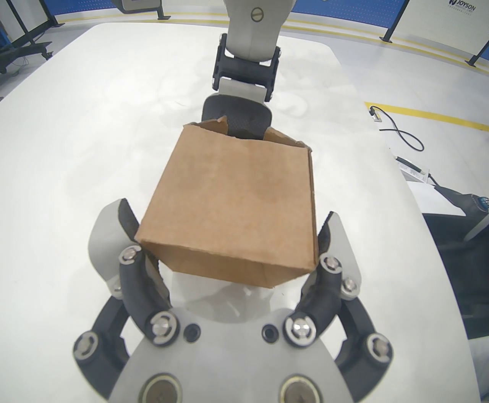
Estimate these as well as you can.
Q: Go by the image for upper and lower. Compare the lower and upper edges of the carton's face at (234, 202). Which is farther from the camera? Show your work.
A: Normal (right, down, forward): x=0.10, y=-0.54, z=-0.84
Result: upper
